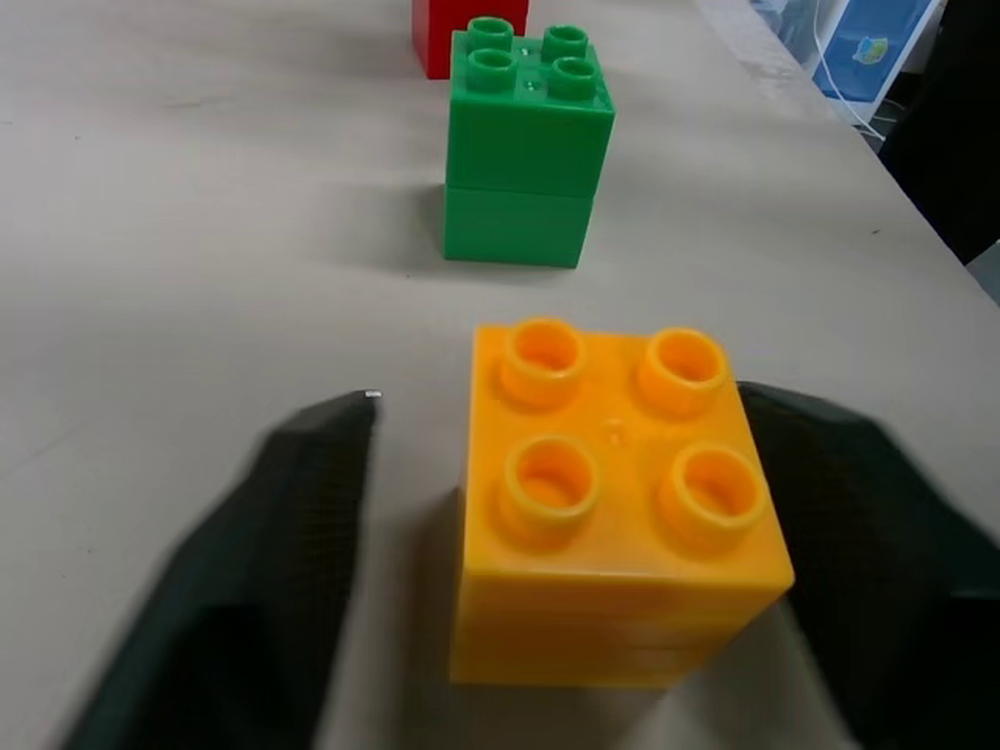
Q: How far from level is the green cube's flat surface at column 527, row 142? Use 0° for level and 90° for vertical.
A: 85°
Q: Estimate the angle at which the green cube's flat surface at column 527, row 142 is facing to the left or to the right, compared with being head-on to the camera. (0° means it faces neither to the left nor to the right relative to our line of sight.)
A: right by 5°
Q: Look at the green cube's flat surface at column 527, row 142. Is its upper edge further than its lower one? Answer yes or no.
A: no
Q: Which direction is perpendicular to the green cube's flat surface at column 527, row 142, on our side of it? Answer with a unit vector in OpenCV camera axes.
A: x=0.04, y=0.70, z=-0.71
